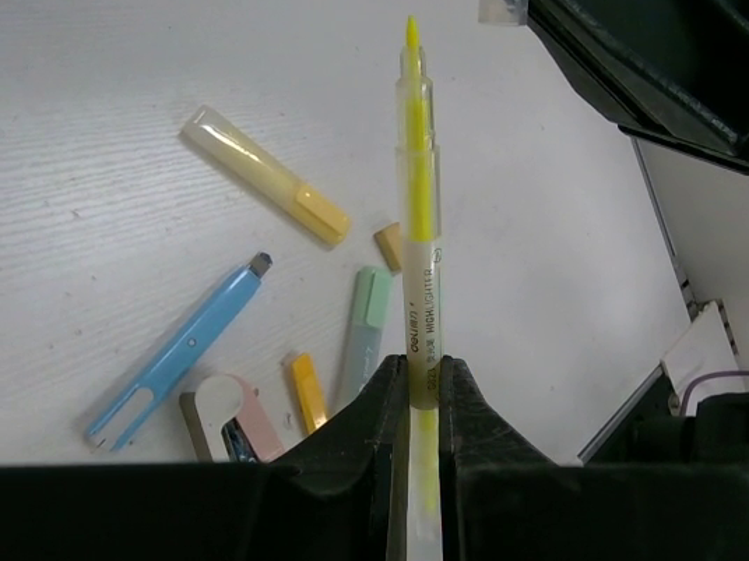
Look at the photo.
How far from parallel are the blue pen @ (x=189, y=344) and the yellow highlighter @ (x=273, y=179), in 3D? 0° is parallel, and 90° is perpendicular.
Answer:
81 degrees
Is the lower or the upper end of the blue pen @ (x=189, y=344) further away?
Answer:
Upper
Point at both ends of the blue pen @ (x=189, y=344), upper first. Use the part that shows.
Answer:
(x=268, y=255) and (x=99, y=447)
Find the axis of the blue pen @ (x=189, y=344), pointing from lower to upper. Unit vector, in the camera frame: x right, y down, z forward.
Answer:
[0.48, -0.69, 0.54]
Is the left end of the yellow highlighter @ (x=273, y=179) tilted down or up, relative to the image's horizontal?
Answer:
Up
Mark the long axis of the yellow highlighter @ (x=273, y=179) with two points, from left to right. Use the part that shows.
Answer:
(x=191, y=116) and (x=345, y=236)
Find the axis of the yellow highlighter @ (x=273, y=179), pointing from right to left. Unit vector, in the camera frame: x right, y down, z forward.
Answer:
[-0.75, -0.57, -0.34]
